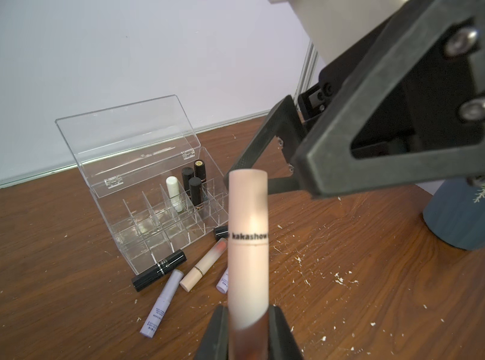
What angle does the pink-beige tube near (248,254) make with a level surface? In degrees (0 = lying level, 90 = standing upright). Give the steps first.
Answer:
Ends: upper (248,169); lower (248,359)
Axis, lower to upper (right, down, forward): x=0.00, y=-0.99, z=0.12
Up: x=0.08, y=-0.73, z=-0.67
Result: 40 degrees
